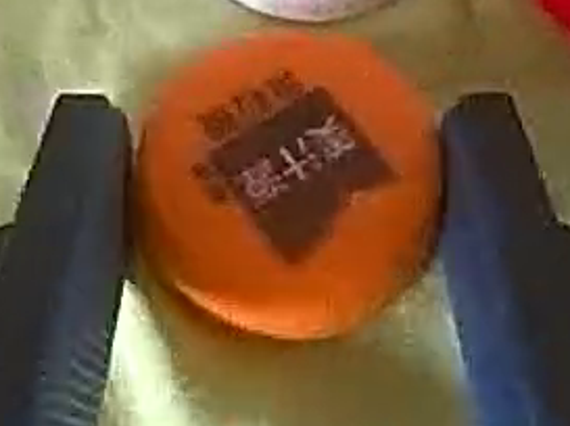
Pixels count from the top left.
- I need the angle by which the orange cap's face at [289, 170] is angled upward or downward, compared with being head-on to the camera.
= Upward by 24°
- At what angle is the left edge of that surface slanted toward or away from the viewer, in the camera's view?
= Toward the viewer by 1°
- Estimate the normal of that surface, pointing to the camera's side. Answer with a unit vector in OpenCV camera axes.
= x=0.02, y=-0.37, z=-0.93
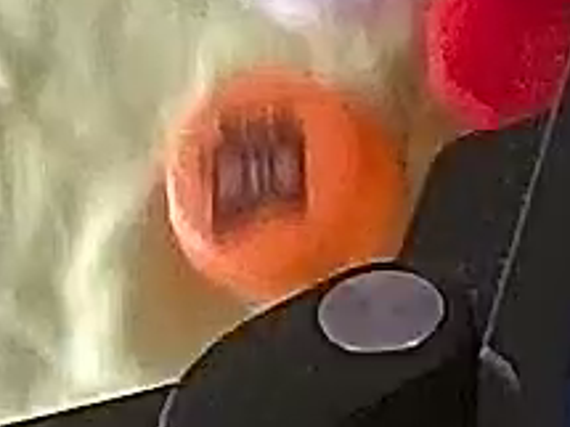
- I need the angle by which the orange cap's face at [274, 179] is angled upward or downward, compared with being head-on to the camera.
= Upward by 21°
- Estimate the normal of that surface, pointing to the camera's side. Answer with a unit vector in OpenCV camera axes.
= x=-0.45, y=-0.31, z=-0.84
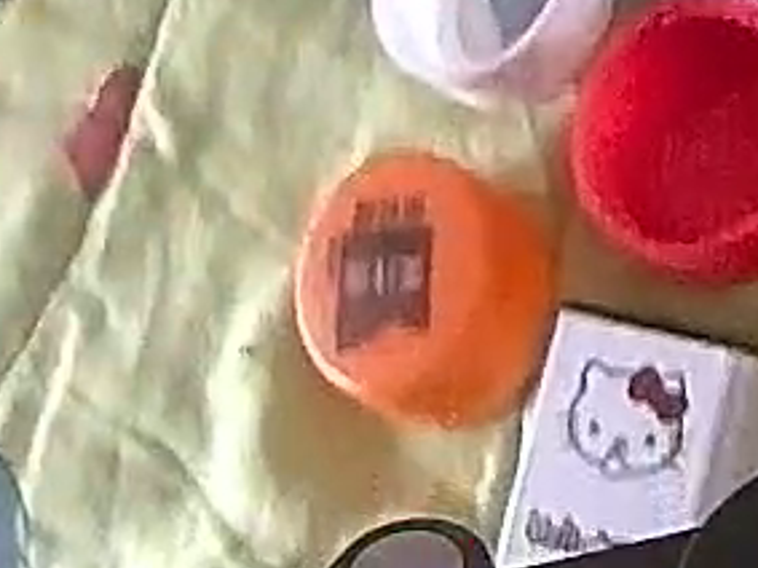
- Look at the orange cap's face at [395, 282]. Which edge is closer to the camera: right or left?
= The right edge
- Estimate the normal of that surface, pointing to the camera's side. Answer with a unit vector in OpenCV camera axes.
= x=-0.60, y=-0.31, z=-0.74
